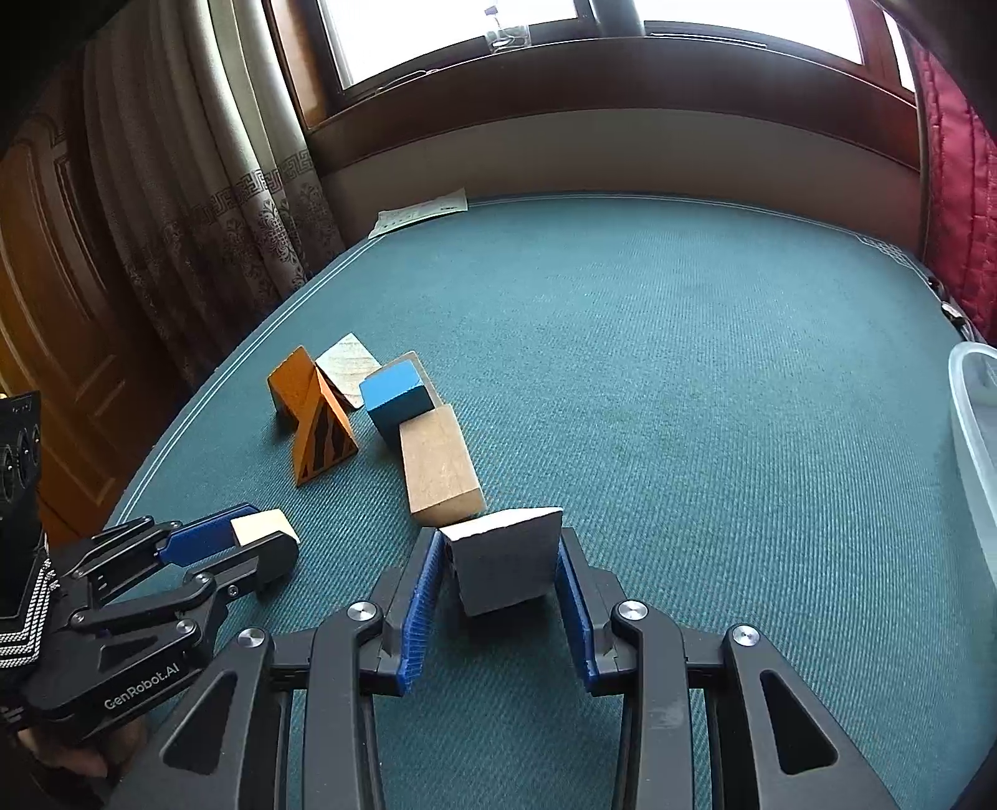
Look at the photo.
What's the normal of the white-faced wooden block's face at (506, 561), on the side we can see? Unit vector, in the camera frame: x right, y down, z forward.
[0.24, 0.40, -0.89]
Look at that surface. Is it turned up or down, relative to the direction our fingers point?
down
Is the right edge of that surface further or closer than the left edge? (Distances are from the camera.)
further
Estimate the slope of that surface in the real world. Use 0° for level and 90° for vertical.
74 deg
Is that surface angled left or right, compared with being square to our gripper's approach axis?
right
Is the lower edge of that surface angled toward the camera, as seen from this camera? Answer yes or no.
no
